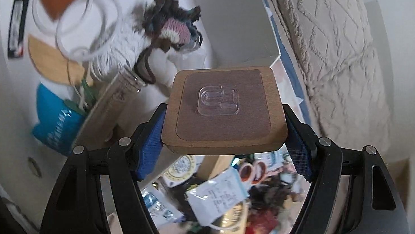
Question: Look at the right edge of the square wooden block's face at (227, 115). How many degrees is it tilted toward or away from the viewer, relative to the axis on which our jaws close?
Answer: 5 degrees toward the viewer

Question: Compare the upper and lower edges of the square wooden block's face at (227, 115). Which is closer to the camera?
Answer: The lower edge

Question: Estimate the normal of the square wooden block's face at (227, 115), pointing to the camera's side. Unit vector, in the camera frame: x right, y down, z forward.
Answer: x=-0.16, y=-0.42, z=-0.89

